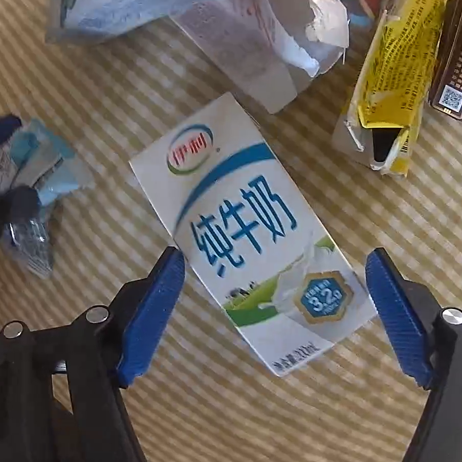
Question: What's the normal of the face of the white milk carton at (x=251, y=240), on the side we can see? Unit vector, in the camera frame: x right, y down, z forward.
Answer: (-0.12, 0.07, -0.99)

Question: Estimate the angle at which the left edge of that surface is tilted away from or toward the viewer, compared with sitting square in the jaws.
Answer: 1° toward.

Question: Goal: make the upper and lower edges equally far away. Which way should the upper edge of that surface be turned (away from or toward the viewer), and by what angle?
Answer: Turn it 6° away from the viewer.

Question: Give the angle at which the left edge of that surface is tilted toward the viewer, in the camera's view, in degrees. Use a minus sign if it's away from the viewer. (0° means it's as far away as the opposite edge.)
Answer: -3

